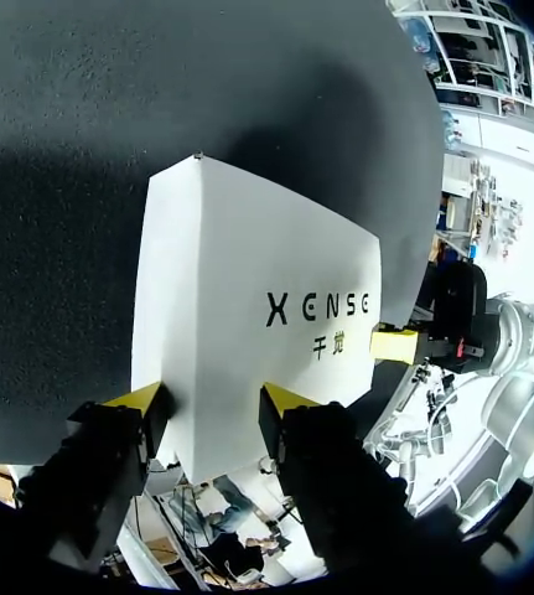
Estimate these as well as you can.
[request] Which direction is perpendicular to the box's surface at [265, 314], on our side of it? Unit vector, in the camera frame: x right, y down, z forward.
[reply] [0.74, 0.09, -0.67]
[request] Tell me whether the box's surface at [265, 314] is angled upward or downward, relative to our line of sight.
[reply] Downward
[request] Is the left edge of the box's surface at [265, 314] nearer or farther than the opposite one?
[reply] Nearer
